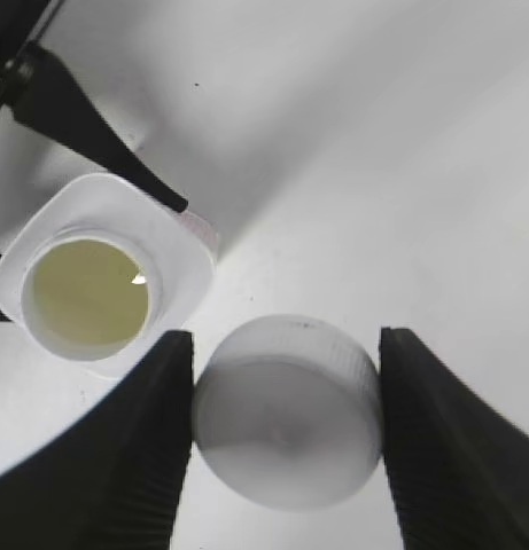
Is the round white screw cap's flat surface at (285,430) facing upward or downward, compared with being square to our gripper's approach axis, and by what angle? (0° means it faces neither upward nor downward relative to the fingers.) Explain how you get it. Normal (right, down, forward): (-0.20, 0.33, -0.93)
Fingers: (0.02, -0.45, 0.89)
Result: 7 degrees upward.
